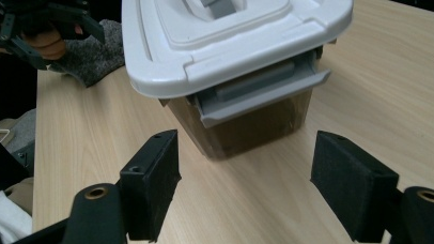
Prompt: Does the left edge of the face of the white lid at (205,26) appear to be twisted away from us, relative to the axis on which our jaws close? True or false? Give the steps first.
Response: Normal (right, down, forward): [-0.17, -0.65, -0.74]
Line between the fingertips: [1.00, 0.01, -0.02]
Result: True

